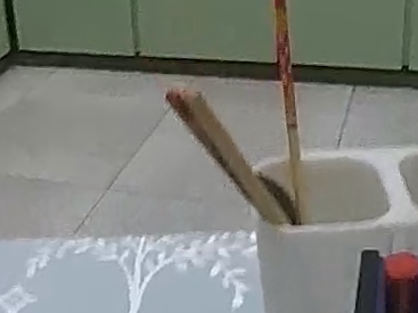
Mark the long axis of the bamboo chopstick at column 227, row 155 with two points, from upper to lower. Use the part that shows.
column 174, row 84 and column 282, row 225
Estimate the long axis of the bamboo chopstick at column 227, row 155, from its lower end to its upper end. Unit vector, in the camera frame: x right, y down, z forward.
x=-0.47, y=-0.59, z=-0.66
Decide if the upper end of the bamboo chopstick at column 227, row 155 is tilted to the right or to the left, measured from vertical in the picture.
Left
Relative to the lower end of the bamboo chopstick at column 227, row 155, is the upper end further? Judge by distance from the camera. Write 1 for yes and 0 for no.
0
